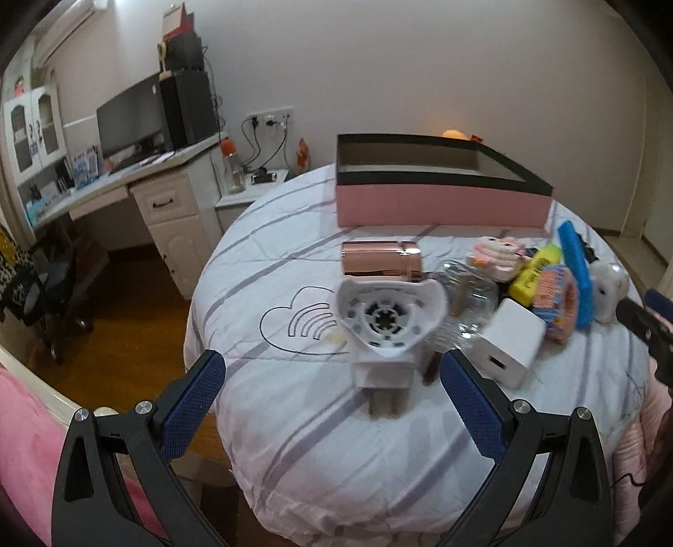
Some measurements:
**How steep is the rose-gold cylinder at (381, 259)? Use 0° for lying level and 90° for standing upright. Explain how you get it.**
Ends: right (422, 261); left (340, 257)
Axis, left to right (right, down, forward): (0.99, 0.05, -0.13)
Up: (-0.07, -0.77, -0.64)
Result: 2 degrees

